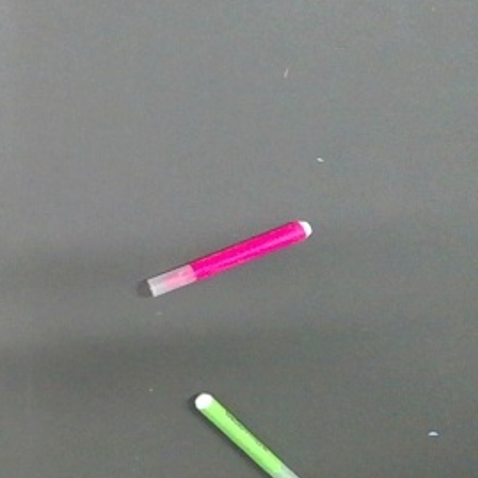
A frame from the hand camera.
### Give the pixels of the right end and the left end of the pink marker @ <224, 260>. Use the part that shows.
<310, 226> and <144, 292>

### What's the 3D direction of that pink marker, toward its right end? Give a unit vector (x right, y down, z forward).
[0.88, -0.37, 0.29]

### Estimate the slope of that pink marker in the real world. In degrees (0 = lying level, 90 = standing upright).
0 degrees

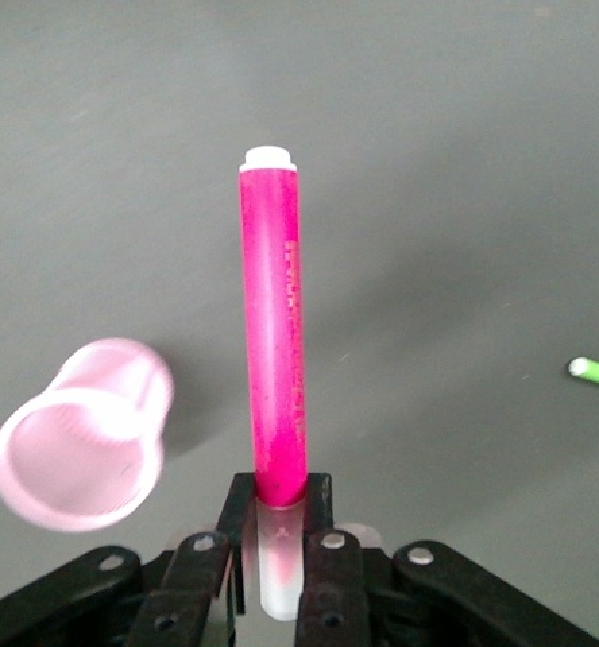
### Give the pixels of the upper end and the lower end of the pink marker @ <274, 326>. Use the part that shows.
<265, 146> and <283, 506>

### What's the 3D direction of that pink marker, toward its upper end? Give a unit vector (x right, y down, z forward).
[-0.04, -0.98, -0.19]

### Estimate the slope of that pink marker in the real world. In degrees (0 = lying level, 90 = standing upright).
6 degrees

